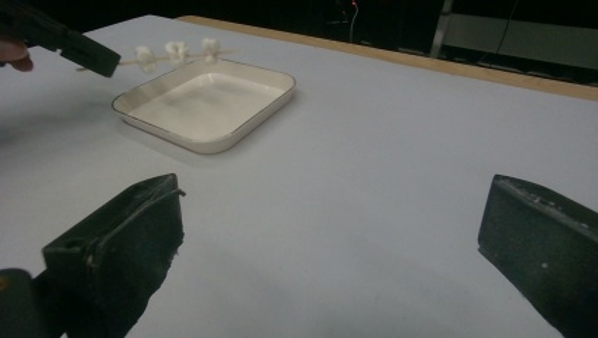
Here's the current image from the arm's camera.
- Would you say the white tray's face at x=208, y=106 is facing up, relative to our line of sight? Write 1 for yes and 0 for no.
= 1
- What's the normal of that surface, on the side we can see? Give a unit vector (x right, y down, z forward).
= (-0.02, -0.76, -0.65)
